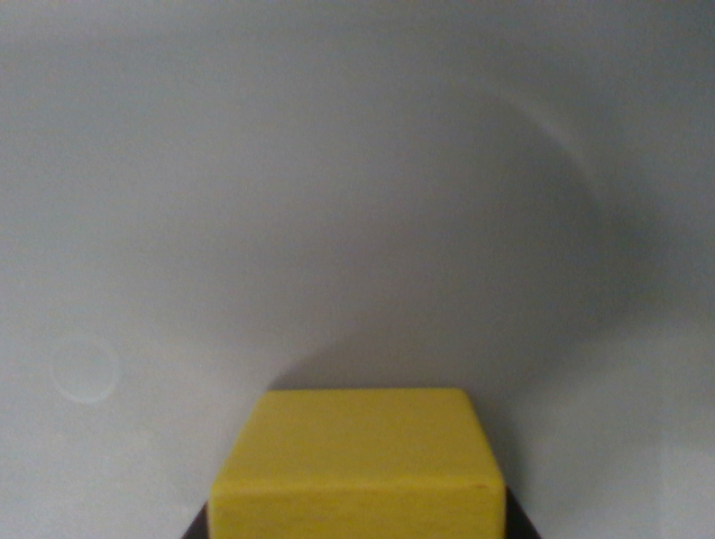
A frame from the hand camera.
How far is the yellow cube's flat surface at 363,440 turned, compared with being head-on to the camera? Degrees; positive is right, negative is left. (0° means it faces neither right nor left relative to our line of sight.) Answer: -2
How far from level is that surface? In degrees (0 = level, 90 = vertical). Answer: 89°
